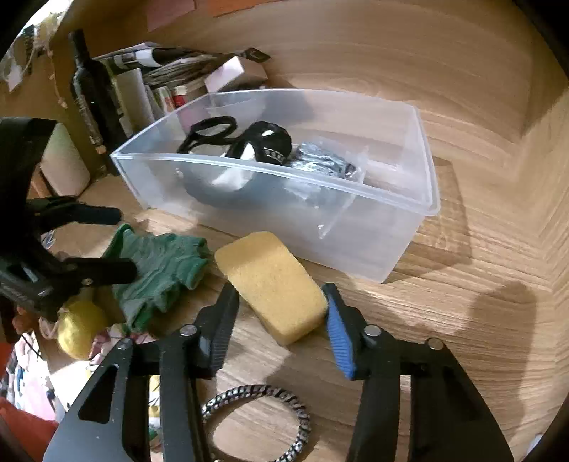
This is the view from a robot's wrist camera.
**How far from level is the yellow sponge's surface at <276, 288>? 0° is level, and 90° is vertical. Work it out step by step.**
Normal (right, down, forward): (-0.02, -0.60, -0.80)
Up: (-0.10, -0.65, -0.76)
Result: 6 degrees

